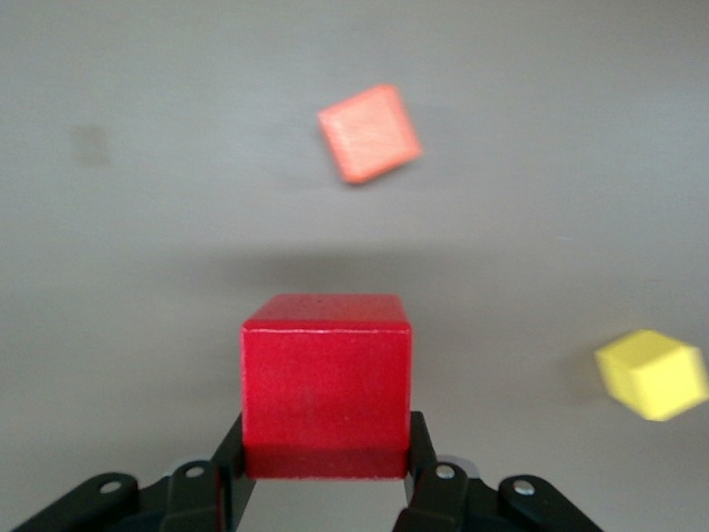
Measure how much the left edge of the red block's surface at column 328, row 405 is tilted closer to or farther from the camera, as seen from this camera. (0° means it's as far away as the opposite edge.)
Farther by 4 degrees
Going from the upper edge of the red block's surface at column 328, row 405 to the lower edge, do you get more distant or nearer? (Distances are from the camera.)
More distant
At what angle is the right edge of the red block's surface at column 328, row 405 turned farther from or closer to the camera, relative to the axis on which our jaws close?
0 degrees
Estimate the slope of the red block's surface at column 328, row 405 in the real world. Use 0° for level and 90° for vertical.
6 degrees
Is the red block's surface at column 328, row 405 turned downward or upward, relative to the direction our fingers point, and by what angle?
Down by 4 degrees
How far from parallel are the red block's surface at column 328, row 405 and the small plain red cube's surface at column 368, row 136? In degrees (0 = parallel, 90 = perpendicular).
8 degrees
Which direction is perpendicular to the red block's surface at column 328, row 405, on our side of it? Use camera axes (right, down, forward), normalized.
[-0.01, 0.14, -0.99]
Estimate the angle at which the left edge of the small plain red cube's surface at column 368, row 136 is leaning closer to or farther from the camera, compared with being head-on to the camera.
Closer by 8 degrees
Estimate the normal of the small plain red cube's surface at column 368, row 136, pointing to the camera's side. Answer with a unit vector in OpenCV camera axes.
[0.10, 0.21, -0.97]
